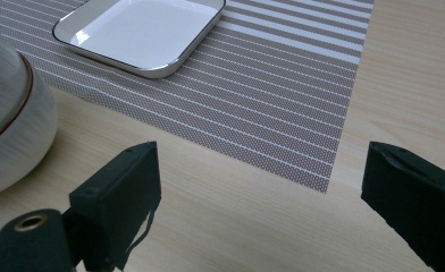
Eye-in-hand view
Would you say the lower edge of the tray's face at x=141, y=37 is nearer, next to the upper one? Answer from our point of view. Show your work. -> Normal (right, down, forward): x=-0.05, y=-0.54, z=-0.84
Result: yes
